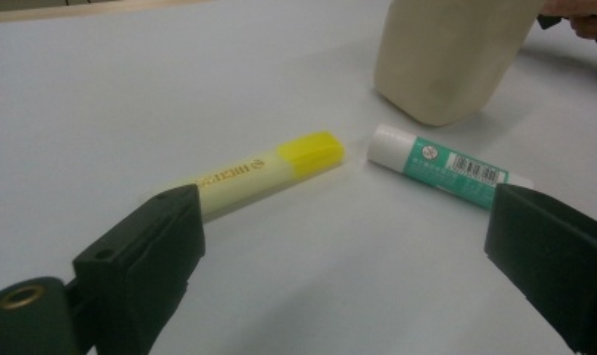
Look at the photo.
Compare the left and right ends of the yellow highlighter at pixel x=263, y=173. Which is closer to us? the left end
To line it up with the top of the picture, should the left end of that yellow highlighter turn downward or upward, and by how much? turn it 22 degrees upward
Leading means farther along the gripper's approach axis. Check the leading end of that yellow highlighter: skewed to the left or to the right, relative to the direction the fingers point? to the right
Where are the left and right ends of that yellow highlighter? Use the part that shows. x=180, y=206 and x=341, y=142
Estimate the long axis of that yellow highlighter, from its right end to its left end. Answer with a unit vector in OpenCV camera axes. [-0.85, 0.36, -0.39]
